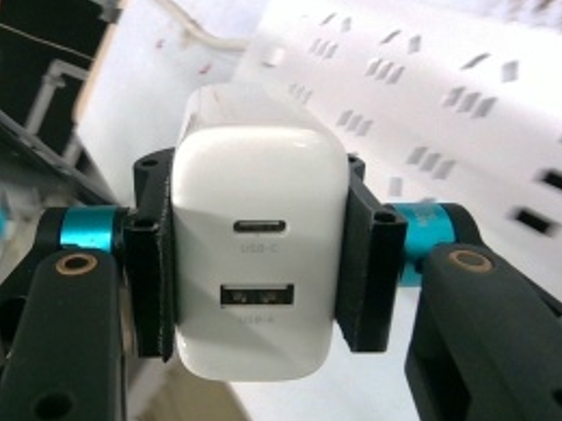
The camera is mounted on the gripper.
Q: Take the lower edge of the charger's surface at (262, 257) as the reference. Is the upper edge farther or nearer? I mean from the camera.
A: Nearer.
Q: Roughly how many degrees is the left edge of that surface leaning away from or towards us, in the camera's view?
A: 5 deg towards.
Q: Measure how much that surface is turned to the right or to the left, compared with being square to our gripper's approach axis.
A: 3 deg left.
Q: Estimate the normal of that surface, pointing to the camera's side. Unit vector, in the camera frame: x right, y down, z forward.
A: (0.12, 0.35, -0.93)
